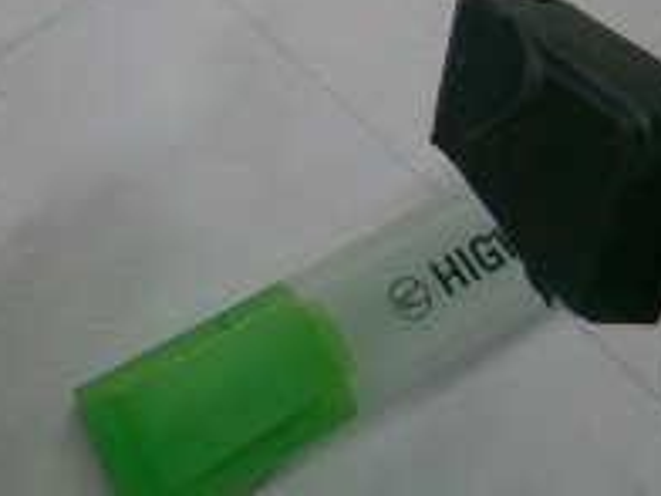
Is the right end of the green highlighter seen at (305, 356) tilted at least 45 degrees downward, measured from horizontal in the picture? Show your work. Ends: right (512, 249); left (99, 462)
Result: No
